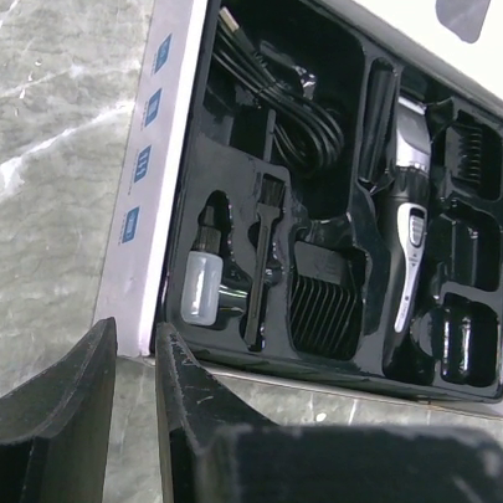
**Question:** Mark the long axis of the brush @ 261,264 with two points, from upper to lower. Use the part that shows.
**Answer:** 273,177 and 249,349

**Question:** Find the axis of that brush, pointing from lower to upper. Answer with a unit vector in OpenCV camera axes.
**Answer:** x=0.13, y=-0.96, z=0.25

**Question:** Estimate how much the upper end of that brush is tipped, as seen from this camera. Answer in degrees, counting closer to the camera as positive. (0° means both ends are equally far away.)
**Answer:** -14

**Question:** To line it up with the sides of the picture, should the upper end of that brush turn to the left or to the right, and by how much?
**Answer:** Turn it to the left by 8 deg

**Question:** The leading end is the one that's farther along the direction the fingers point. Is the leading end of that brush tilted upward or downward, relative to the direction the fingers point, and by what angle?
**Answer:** Upward by 29 deg

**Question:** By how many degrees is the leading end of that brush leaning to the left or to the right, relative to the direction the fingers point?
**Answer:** To the right by 10 deg

